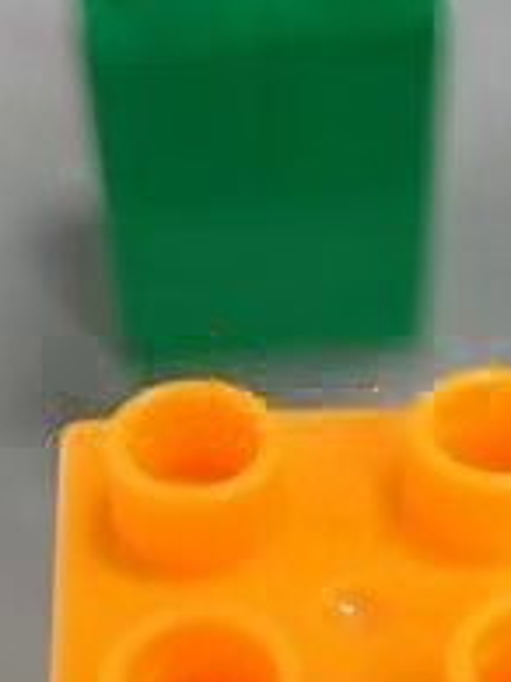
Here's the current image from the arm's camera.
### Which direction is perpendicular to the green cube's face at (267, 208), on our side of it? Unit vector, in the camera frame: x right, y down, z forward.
[0.07, 0.61, -0.79]

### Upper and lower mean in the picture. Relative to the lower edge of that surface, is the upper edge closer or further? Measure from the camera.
closer

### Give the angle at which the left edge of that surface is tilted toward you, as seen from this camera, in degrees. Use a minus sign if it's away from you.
5

